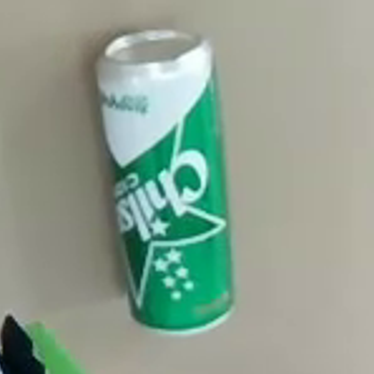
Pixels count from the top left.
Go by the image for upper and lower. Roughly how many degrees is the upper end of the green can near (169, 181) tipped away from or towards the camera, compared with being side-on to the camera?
towards by 25°

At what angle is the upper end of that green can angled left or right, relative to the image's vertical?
left by 7°

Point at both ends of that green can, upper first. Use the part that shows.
(148, 29) and (184, 334)

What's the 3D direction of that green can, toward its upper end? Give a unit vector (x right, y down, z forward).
x=-0.10, y=-0.90, z=-0.42

